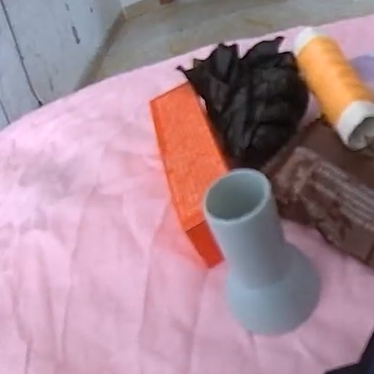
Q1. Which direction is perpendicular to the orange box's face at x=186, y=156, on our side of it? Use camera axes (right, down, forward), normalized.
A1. x=-0.43, y=-0.63, z=-0.65

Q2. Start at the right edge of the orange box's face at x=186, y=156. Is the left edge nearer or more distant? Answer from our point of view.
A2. More distant

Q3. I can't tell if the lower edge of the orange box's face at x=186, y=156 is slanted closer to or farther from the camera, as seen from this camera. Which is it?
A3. Closer

